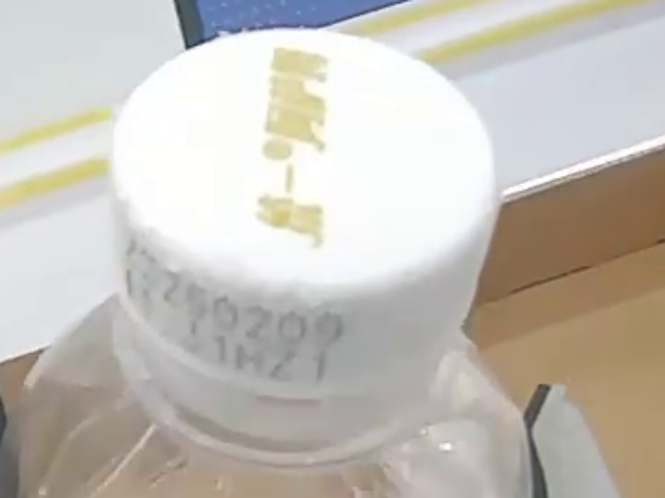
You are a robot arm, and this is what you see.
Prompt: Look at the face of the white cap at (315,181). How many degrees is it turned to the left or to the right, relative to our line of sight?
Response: right by 7°

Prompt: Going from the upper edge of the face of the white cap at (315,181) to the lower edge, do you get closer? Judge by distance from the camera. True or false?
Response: true

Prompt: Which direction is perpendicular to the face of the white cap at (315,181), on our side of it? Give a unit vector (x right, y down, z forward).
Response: (0.10, -0.67, -0.74)

